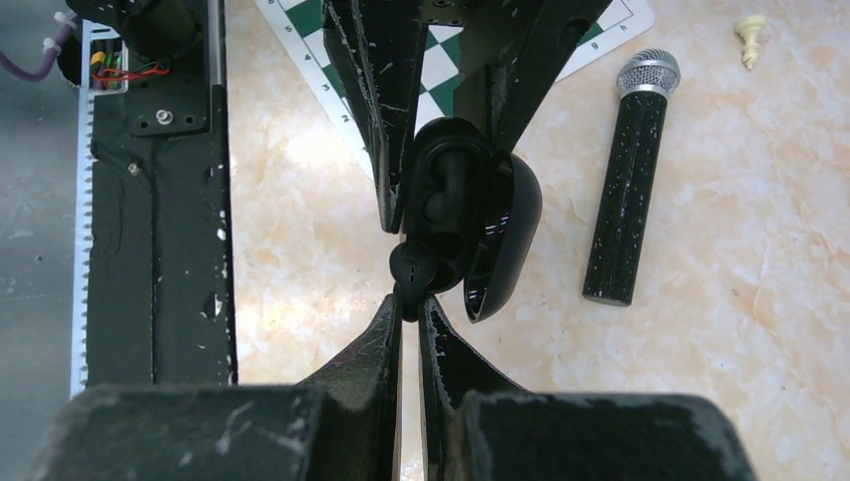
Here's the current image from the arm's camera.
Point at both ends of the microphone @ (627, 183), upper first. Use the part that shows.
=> (652, 49) and (605, 303)
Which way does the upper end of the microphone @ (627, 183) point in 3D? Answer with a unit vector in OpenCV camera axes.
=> (0.25, -0.96, 0.15)
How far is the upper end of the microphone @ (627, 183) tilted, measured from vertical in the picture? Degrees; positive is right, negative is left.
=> 10
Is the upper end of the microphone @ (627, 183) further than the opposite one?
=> yes
